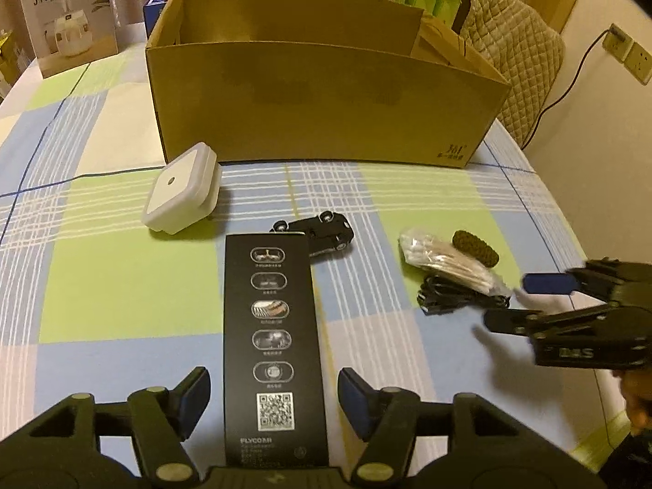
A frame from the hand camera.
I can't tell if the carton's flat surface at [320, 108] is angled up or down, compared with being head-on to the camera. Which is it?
Down
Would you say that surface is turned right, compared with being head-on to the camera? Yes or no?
Yes
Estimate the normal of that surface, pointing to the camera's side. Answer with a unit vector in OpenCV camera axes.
[0.19, 0.85, -0.50]
